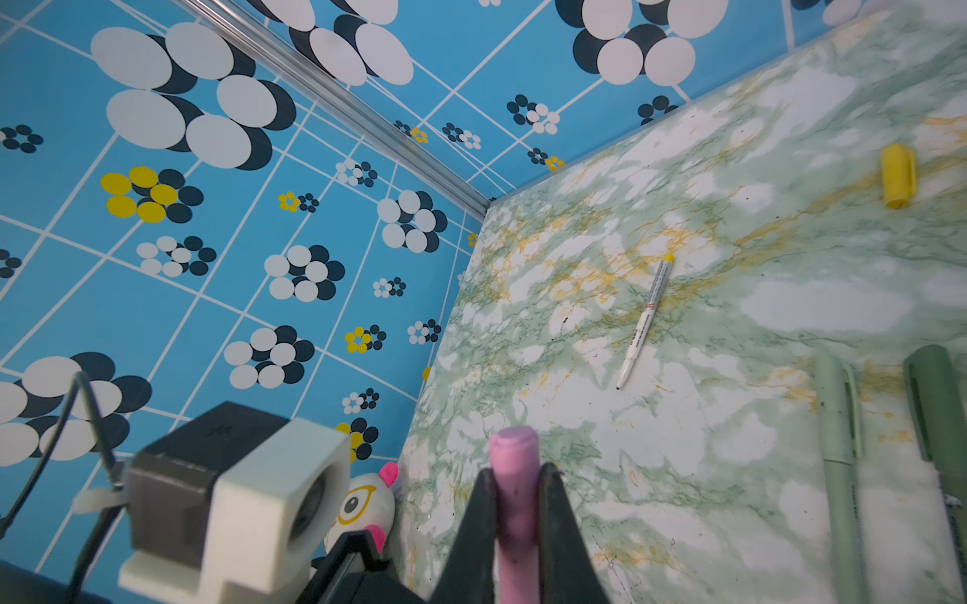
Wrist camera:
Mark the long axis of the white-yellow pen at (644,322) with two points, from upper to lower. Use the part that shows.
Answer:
(671,253) and (618,389)
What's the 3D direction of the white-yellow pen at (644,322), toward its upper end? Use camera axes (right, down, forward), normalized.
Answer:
[0.42, -0.91, 0.05]
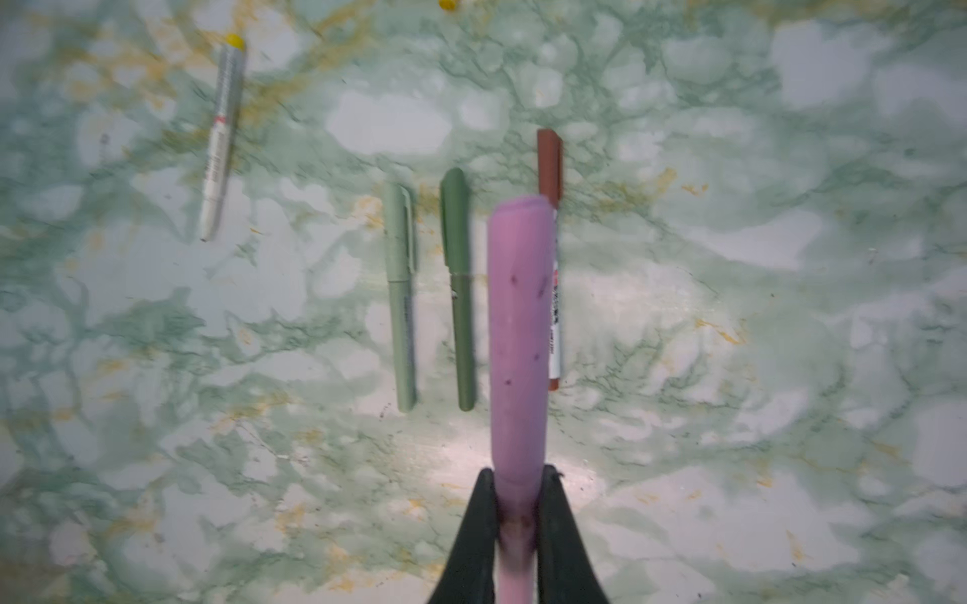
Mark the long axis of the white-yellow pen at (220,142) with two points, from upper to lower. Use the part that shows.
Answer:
(236,35) and (205,241)
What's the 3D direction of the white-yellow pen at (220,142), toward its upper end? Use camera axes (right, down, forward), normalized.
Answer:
[0.25, -0.96, -0.15]
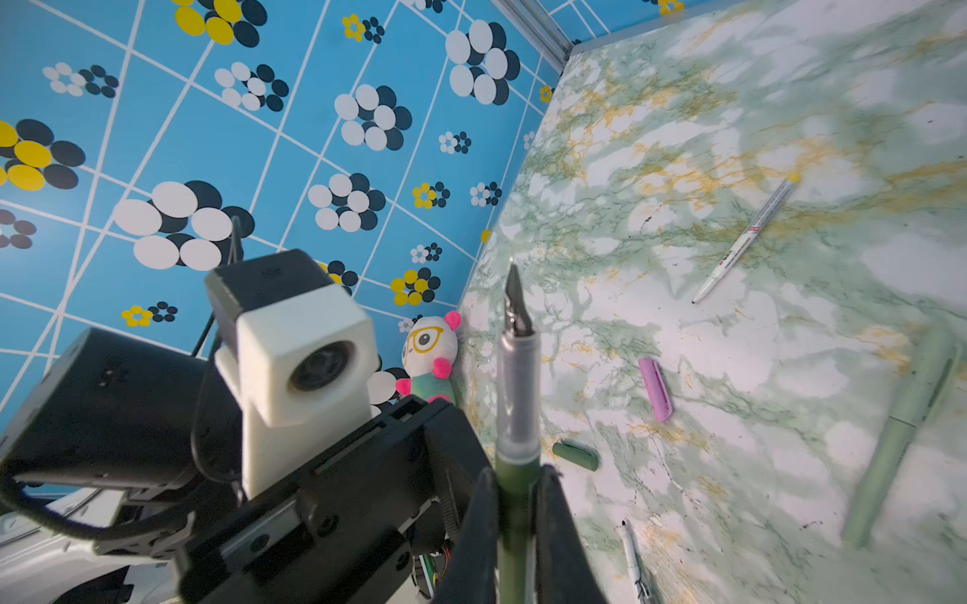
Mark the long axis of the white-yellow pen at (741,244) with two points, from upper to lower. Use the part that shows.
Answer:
(798,173) and (694,304)
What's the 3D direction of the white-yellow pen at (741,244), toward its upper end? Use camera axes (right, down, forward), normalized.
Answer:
[0.49, -0.80, -0.35]
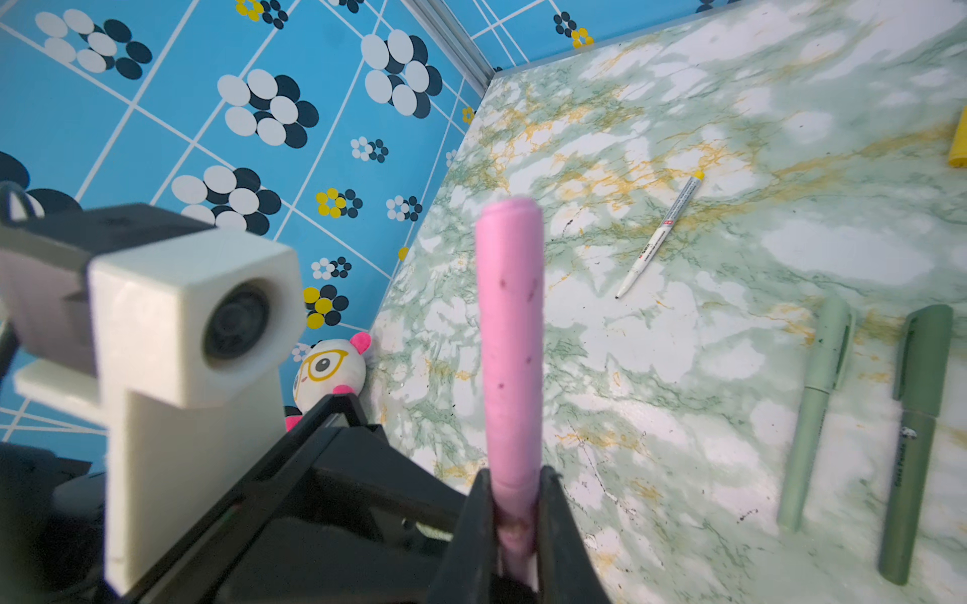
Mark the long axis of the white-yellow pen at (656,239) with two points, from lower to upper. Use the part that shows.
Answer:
(617,299) and (701,171)
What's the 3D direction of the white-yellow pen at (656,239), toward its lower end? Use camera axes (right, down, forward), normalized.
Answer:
[-0.54, 0.83, 0.15]
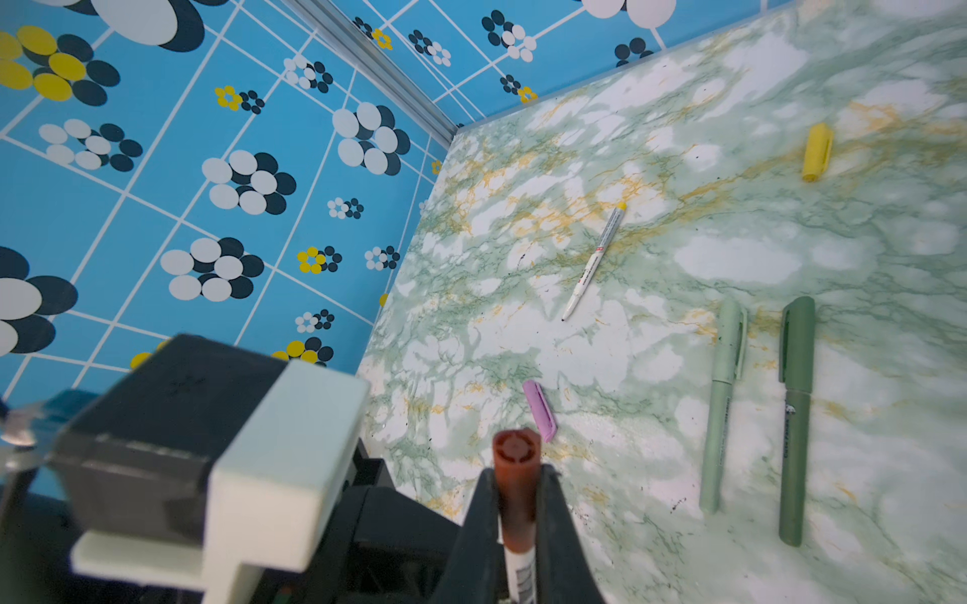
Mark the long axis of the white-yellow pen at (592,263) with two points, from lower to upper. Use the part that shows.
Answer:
(563,321) and (624,202)
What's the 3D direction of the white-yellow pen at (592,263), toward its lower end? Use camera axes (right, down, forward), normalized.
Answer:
[-0.48, 0.88, 0.05]
